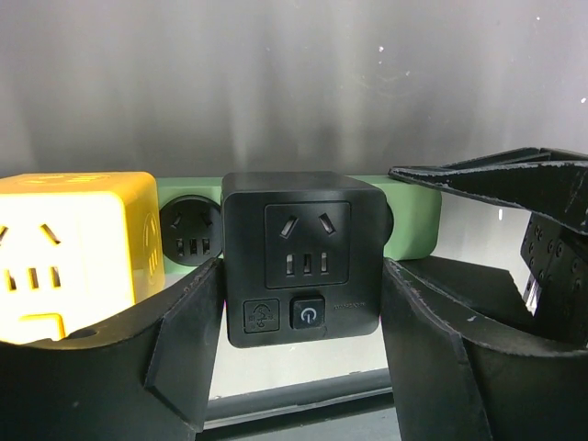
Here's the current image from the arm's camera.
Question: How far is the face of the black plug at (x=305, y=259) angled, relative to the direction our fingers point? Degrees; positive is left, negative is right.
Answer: -16

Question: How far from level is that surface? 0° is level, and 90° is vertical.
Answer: 8 degrees

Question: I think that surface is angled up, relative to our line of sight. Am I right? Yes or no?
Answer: no

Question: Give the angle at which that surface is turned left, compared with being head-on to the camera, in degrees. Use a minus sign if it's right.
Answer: -13

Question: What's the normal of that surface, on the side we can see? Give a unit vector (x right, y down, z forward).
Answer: (0.19, 0.19, -0.96)

